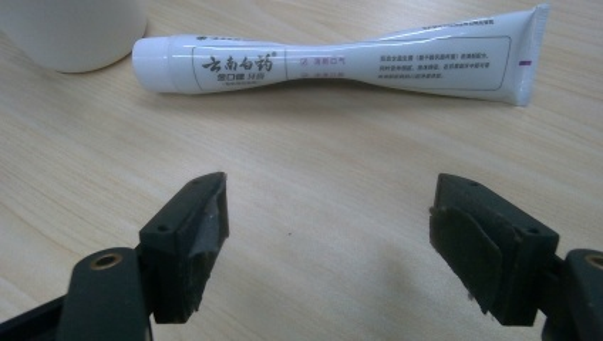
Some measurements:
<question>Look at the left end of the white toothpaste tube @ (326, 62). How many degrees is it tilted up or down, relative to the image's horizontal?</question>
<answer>0 deg</answer>
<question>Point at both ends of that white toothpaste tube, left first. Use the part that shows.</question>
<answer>(132, 65) and (538, 61)</answer>
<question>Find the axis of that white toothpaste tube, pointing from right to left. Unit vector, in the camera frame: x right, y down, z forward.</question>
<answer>(-1.00, 0.00, 0.02)</answer>
